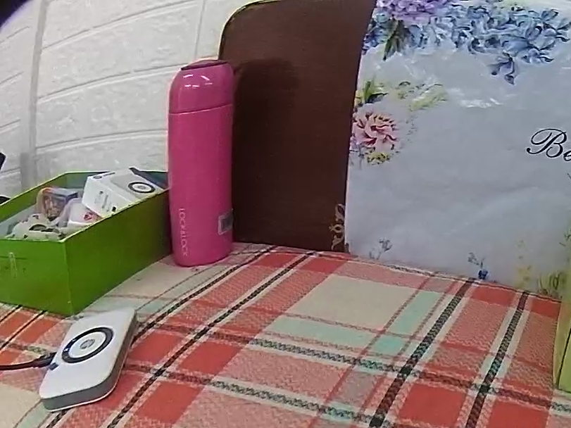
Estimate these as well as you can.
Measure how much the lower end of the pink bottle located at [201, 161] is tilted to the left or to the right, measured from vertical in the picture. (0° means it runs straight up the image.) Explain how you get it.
Ends: lower [201, 265]; upper [211, 59]
Result: to the left by 3 degrees
